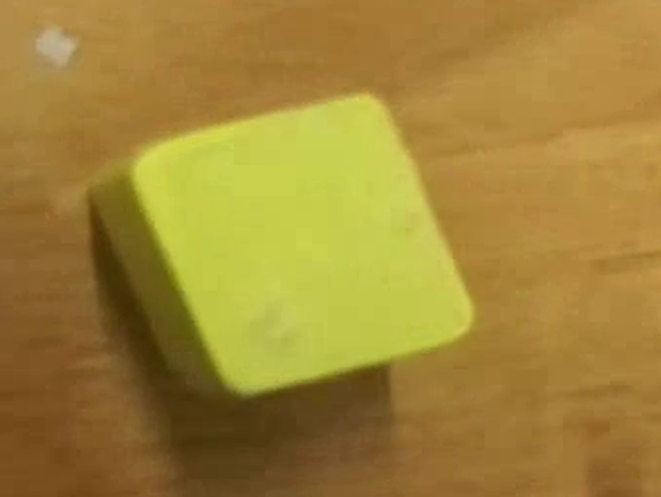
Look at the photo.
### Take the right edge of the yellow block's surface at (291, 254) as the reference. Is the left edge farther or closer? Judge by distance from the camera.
closer

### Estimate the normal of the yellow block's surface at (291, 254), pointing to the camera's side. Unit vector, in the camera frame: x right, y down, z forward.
x=0.33, y=-0.06, z=-0.94

